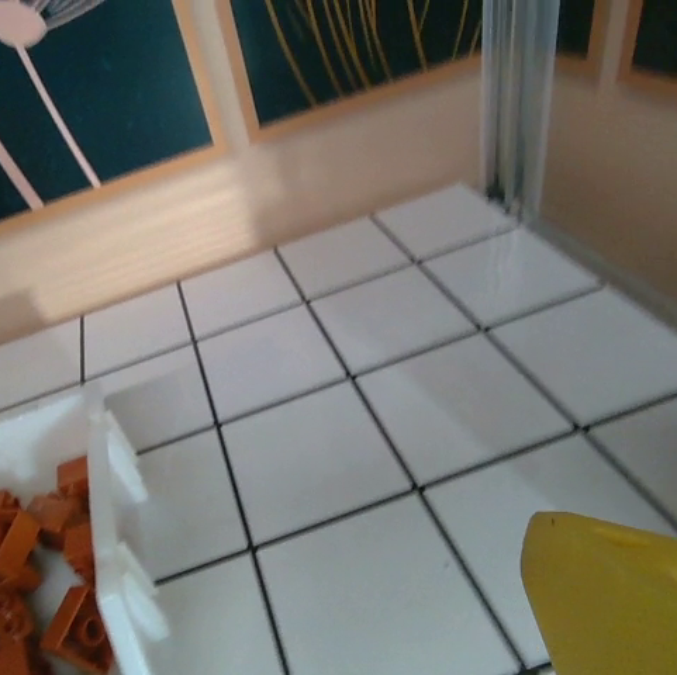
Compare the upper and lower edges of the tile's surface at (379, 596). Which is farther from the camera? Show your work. Normal (right, down, forward): (-0.14, -0.74, -0.65)
Result: upper
